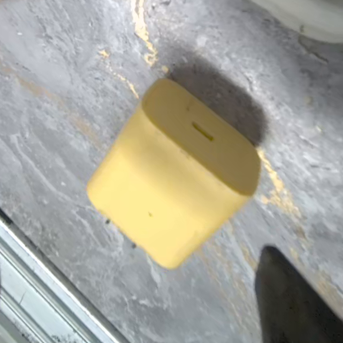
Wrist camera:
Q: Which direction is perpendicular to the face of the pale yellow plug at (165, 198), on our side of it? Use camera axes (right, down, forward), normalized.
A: x=-0.29, y=0.54, z=-0.79
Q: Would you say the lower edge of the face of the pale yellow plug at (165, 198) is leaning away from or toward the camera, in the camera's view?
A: Away from the camera.
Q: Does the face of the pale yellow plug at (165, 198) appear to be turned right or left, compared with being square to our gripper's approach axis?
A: Left.
